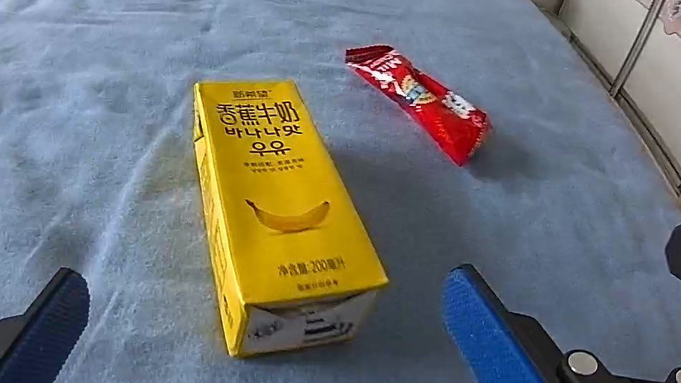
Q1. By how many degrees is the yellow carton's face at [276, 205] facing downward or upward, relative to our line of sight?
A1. 43 degrees up

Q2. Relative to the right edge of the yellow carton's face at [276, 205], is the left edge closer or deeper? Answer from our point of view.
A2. Closer

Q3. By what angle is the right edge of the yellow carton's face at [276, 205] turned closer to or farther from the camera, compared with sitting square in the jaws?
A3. 5 degrees farther

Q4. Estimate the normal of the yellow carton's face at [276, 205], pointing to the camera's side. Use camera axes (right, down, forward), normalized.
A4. [0.22, -0.71, -0.67]

